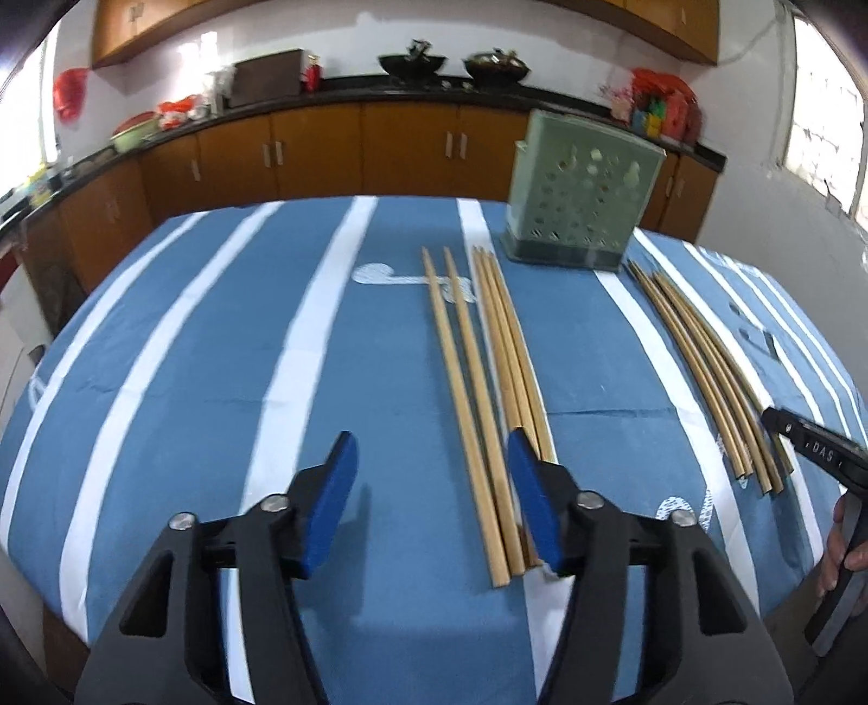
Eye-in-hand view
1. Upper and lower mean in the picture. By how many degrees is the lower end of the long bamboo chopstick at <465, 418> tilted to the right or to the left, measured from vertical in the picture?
Right by 13°.
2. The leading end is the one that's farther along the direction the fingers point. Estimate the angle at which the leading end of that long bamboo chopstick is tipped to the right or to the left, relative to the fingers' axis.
Left by 8°.
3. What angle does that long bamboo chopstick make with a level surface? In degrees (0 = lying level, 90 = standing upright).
1°.
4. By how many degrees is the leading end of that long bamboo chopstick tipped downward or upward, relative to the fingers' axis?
Up by 30°.
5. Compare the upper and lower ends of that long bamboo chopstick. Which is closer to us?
Lower.
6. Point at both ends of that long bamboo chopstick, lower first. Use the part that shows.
<502, 586> and <424, 248>
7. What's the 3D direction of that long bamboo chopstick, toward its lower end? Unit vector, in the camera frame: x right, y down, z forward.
[0.14, 0.70, -0.70]
